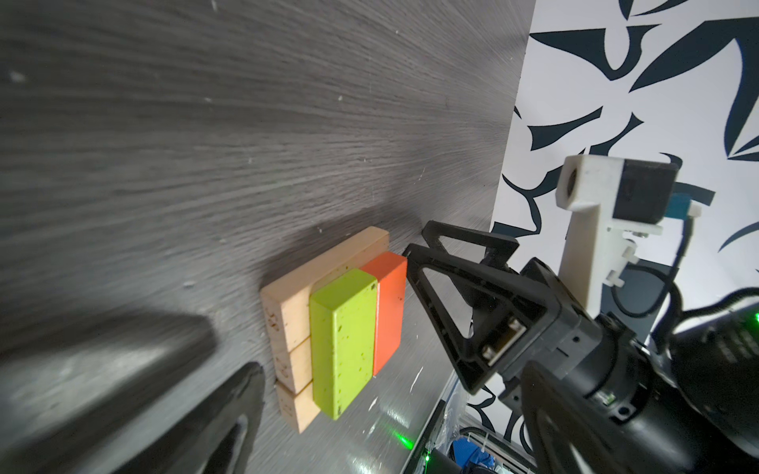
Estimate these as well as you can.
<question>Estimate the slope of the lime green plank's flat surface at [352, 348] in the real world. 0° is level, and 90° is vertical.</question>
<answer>2 degrees</answer>
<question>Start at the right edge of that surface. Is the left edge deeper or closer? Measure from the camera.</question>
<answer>closer</answer>
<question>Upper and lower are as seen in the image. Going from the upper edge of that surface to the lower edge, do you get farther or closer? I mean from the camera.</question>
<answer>farther</answer>
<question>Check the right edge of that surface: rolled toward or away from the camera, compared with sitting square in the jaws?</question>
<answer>away from the camera</answer>
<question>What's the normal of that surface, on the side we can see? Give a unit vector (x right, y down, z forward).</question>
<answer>(0.80, 0.27, -0.53)</answer>
